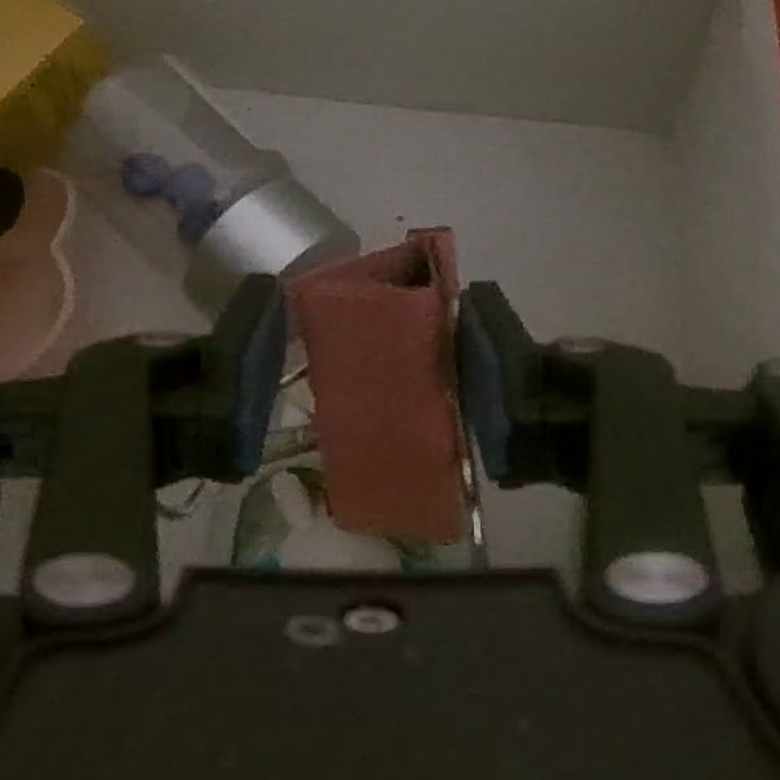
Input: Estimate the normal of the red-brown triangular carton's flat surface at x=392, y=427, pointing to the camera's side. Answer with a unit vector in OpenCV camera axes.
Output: x=-0.23, y=0.50, z=-0.84
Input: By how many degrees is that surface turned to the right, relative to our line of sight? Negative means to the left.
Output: -15
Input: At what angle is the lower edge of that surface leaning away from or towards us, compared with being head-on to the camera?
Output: Away from us by 33°
